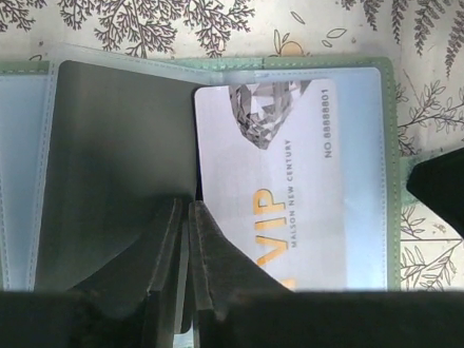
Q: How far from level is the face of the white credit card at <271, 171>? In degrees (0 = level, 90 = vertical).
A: 4°.
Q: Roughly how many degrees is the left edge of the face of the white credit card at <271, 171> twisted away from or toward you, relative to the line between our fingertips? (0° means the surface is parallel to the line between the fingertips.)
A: 23° toward.
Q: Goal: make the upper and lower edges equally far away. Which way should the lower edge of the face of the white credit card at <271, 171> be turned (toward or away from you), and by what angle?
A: Turn it 5° toward me.
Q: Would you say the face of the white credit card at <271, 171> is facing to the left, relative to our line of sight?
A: Nope.
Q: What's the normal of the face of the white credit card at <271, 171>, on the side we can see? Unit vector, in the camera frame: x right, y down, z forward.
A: [0.47, 0.08, -0.88]
